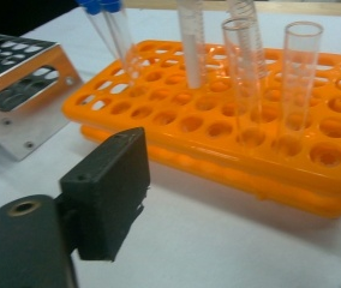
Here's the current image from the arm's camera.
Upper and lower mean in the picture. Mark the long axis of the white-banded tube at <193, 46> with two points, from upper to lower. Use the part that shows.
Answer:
<189, 0> and <197, 88>
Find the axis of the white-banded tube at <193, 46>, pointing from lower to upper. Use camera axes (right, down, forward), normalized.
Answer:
x=-0.15, y=-0.68, z=-0.72
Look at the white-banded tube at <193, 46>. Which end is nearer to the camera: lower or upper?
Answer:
Upper
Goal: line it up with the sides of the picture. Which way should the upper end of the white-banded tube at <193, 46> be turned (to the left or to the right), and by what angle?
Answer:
Turn it right by 5 deg
